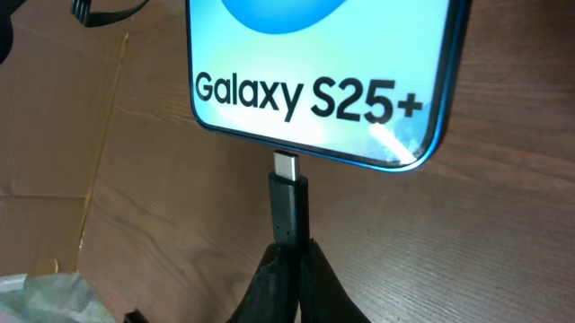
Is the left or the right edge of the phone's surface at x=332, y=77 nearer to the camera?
the right edge
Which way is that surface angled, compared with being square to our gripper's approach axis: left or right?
left
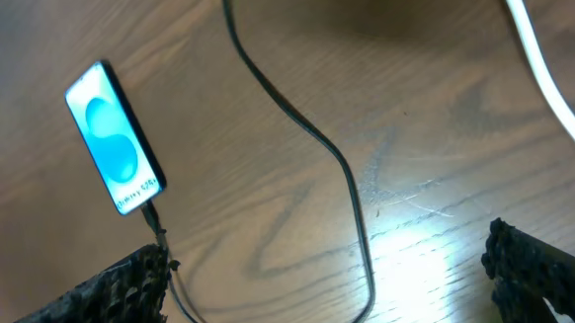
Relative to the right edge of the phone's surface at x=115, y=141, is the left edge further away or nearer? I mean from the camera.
further away
